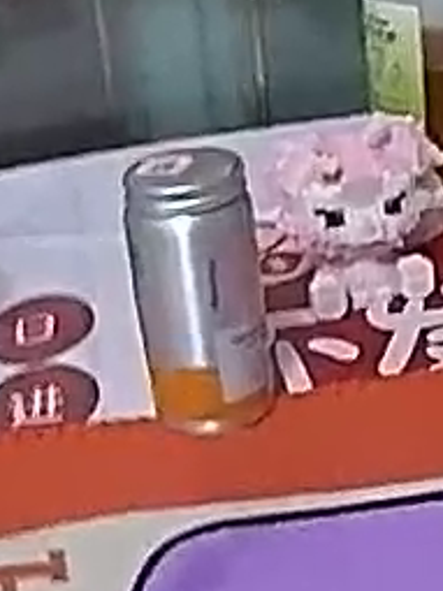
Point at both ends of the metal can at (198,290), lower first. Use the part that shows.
(217,432) and (179,148)
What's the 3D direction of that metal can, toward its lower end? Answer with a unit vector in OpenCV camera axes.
(0.12, 0.91, 0.39)
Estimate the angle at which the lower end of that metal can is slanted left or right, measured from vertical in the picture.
right by 8 degrees
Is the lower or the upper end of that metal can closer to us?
the upper end
